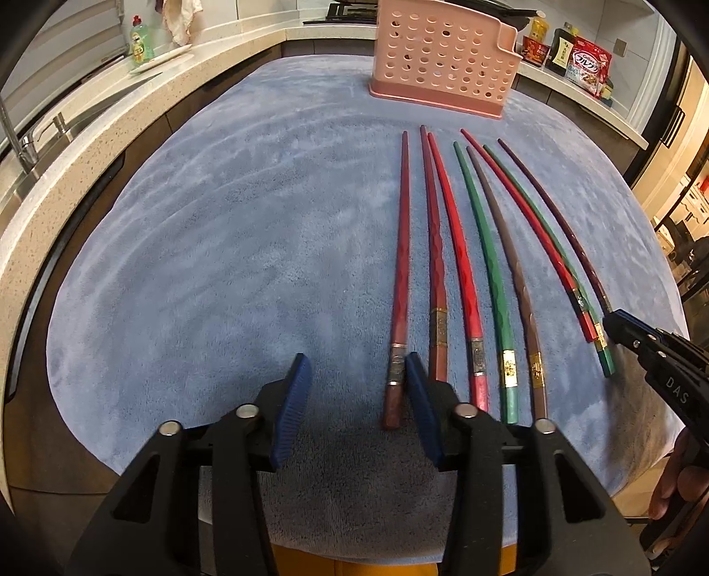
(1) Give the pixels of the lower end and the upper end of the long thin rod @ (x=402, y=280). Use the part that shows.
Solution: (x=389, y=429) and (x=404, y=131)
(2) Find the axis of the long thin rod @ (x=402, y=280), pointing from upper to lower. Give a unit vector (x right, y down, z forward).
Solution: (-0.13, 0.87, -0.48)
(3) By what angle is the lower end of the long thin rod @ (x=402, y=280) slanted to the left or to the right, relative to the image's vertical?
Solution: to the left by 3°
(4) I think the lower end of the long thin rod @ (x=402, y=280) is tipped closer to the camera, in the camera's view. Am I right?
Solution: yes
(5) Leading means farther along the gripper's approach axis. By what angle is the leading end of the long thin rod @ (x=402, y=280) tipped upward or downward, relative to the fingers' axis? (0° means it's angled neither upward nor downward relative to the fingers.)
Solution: upward by 46°
